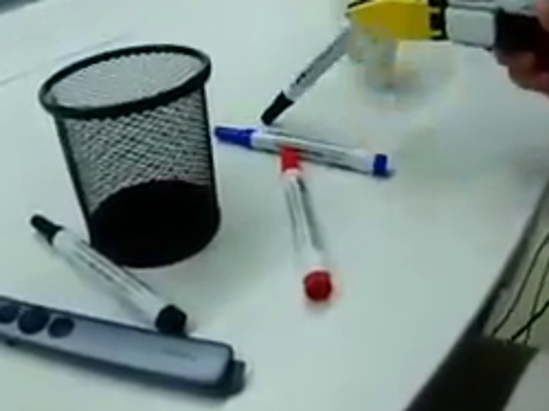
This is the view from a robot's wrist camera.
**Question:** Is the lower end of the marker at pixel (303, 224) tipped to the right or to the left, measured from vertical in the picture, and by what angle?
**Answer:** right by 14 degrees

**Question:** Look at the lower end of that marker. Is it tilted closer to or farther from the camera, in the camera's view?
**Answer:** closer

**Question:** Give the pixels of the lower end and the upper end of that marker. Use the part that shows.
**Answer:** (321, 302) and (284, 147)

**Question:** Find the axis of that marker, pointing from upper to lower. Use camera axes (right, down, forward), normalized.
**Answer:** [0.11, 0.60, -0.79]

